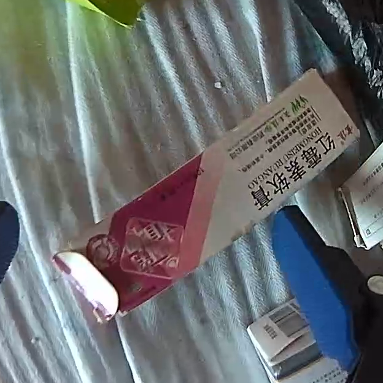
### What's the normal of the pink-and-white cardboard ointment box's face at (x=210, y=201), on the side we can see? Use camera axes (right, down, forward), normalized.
[0.10, -0.02, -0.99]

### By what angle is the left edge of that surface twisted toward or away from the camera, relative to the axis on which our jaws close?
Away by 2 degrees.

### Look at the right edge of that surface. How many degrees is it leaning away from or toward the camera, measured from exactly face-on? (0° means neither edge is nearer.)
Away by 9 degrees.

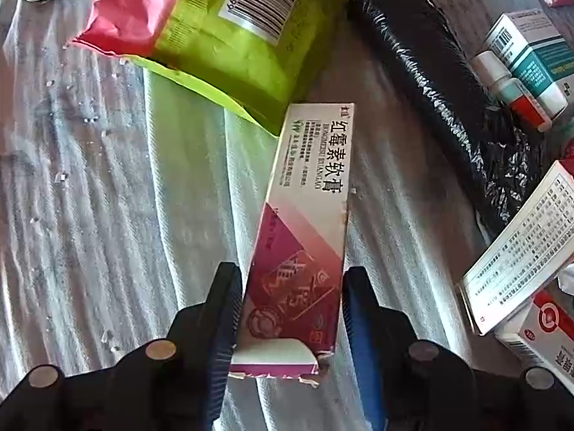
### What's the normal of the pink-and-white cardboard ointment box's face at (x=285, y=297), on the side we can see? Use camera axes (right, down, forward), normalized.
[-0.16, -0.52, -0.84]

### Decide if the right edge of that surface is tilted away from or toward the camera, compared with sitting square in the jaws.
Toward.

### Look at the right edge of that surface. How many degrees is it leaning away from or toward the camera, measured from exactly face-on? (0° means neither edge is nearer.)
Toward by 10 degrees.

